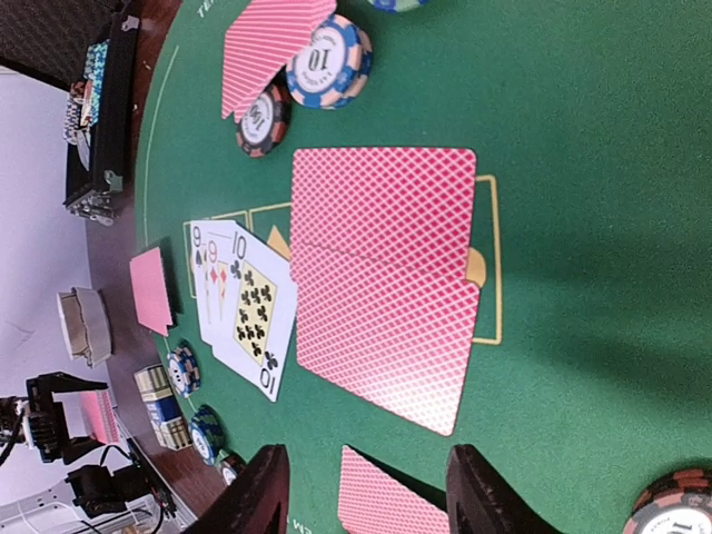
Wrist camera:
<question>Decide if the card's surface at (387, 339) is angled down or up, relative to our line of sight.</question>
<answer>down</answer>
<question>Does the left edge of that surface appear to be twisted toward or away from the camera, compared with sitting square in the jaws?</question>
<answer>away from the camera</answer>
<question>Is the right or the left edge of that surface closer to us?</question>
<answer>the right edge</answer>
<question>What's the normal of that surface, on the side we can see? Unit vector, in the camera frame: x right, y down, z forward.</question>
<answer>(-0.64, 0.14, -0.75)</answer>
